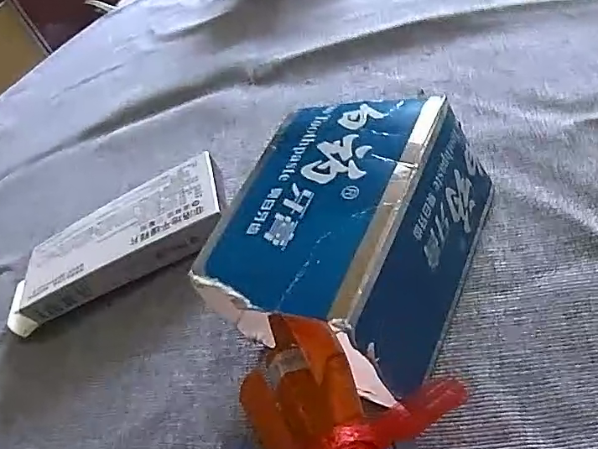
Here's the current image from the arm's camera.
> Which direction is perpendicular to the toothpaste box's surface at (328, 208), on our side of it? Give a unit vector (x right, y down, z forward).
x=-0.35, y=-0.63, z=-0.69
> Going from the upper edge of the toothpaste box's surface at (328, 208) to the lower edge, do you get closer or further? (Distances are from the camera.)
closer
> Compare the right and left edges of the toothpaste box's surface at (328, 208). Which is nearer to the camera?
right
